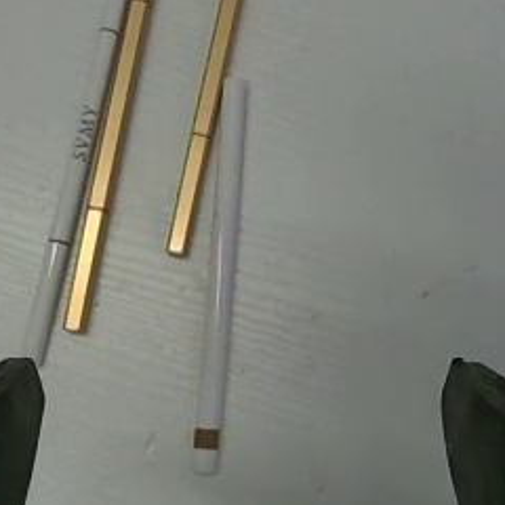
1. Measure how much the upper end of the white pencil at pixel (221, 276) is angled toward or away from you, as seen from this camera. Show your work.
Ends: upper (237, 78); lower (205, 474)
Axis, lower to upper (right, down, forward): [0.07, -0.98, 0.18]
Result: 9° away from me
